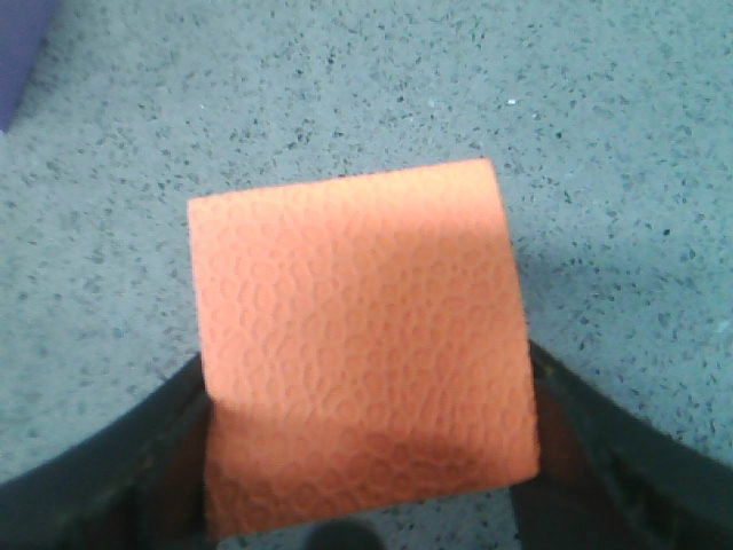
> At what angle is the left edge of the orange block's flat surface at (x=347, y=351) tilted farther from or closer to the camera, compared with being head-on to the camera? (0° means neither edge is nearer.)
3° closer to the camera
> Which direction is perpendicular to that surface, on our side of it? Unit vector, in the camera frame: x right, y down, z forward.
x=0.08, y=-0.13, z=-0.99
